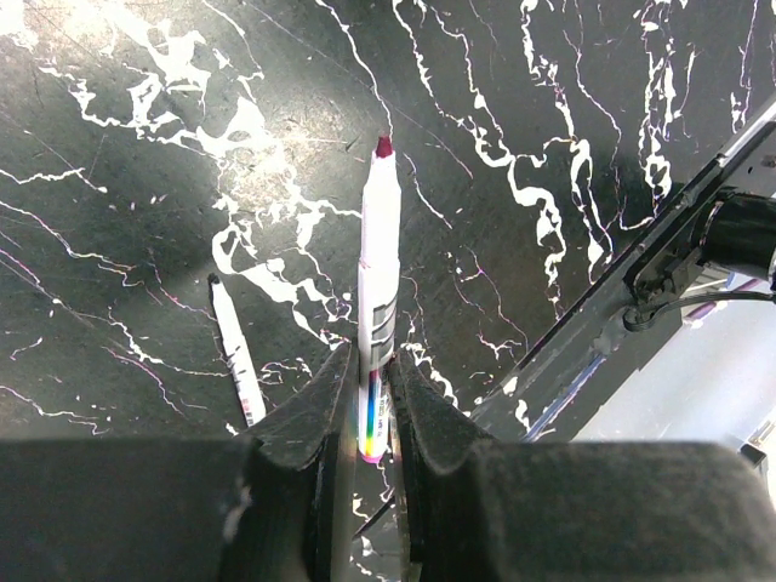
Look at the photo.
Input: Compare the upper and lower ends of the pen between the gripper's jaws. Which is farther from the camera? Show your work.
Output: Ends: upper (384, 137); lower (371, 462)
Axis, lower to upper (right, down, forward): [0.04, -0.81, -0.59]
Result: lower
